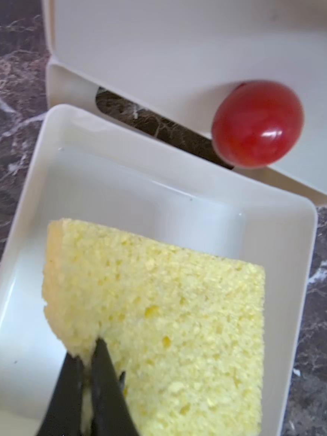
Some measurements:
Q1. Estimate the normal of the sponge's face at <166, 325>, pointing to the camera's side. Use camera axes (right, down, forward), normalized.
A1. [0.62, -0.12, -0.78]

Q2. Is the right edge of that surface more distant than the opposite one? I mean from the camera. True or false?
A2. True.

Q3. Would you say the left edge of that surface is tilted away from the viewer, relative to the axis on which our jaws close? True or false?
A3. False.

